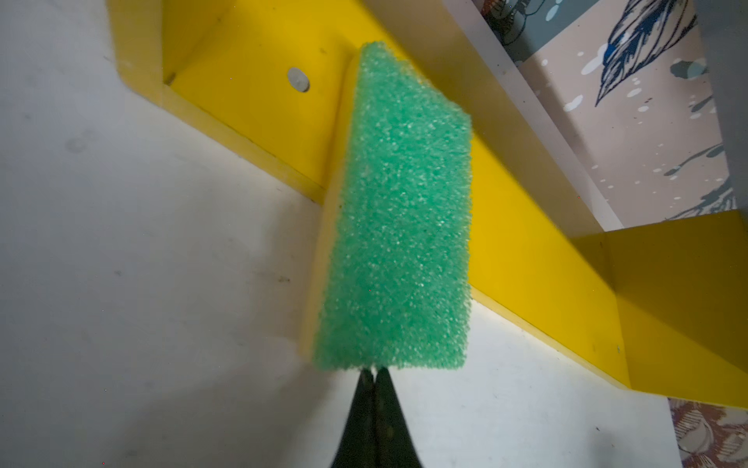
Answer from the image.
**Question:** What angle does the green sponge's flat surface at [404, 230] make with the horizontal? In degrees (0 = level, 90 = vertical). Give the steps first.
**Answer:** Normal (right, down, forward): [0.55, -0.18, -0.82]
Up: [0.61, -0.21, -0.76]
Result: 5 degrees.

